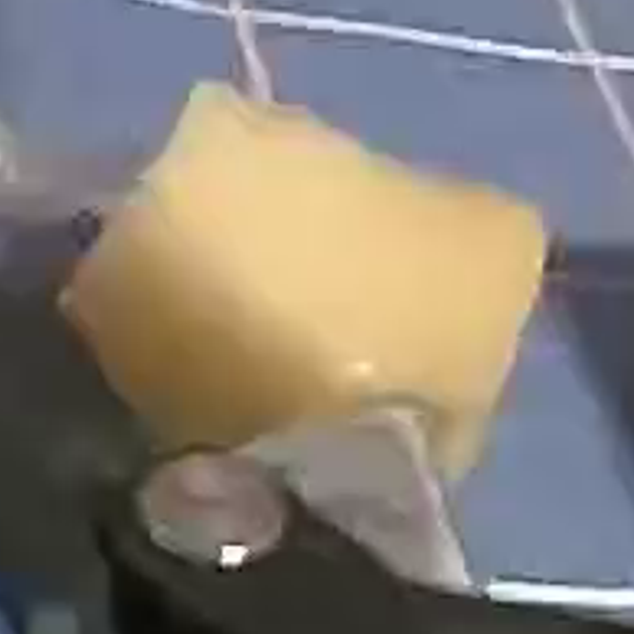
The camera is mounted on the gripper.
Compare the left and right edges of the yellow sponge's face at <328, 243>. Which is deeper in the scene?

the right edge

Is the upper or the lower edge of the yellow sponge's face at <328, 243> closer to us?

the lower edge

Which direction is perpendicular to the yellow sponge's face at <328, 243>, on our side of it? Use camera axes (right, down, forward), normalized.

[0.30, -0.74, -0.61]

